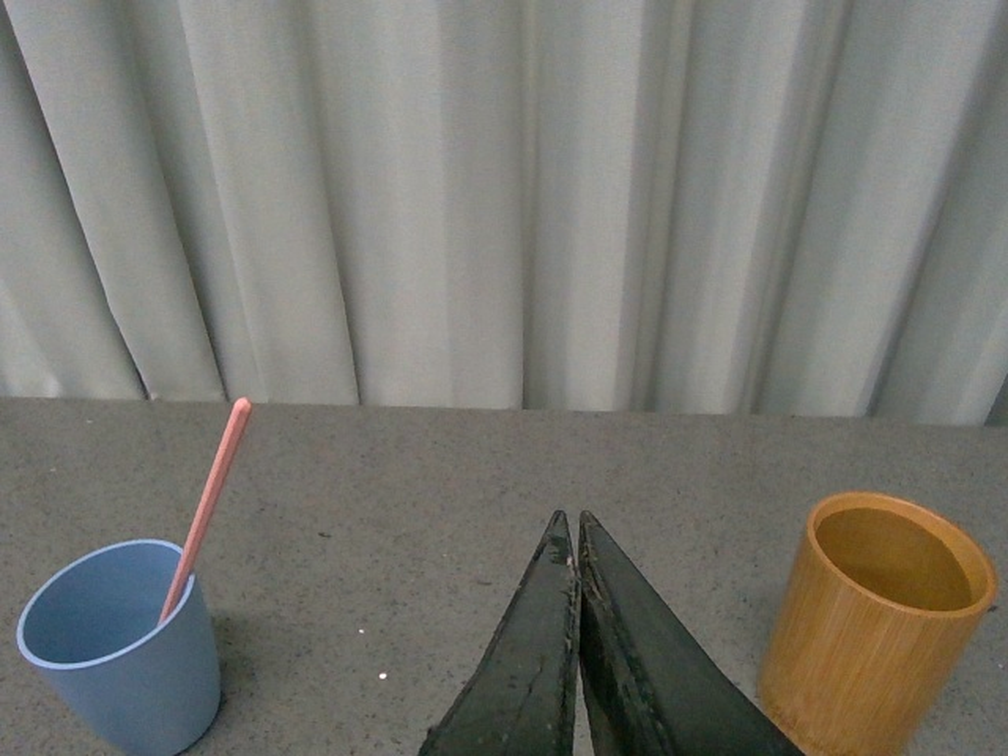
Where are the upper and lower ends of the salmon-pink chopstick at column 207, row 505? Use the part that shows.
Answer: column 246, row 398 and column 164, row 623
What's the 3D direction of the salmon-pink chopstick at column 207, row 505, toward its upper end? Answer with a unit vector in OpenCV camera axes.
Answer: x=0.44, y=-0.85, z=-0.30
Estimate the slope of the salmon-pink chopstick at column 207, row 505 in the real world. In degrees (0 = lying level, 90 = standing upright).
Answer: 62 deg
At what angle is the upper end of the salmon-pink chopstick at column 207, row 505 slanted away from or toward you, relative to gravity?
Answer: 6 deg toward me
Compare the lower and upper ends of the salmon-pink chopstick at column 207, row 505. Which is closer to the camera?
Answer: the upper end
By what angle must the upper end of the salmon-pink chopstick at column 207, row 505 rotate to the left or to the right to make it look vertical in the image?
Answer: turn it 20 deg to the left
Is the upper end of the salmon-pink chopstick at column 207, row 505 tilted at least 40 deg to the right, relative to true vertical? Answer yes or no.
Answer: no
